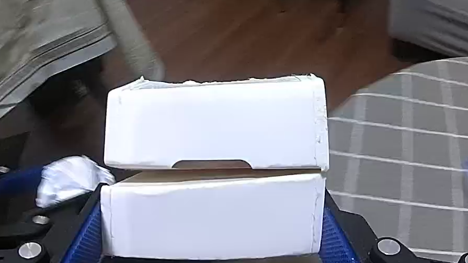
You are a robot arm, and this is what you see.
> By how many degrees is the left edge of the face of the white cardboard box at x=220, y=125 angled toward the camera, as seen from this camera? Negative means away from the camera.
-6
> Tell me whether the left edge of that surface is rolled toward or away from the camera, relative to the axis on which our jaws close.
away from the camera
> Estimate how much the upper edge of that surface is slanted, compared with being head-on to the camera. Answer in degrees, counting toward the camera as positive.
-6
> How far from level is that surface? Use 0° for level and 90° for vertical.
36 deg
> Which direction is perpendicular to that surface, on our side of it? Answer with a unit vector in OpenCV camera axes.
[-0.07, -0.09, -0.99]
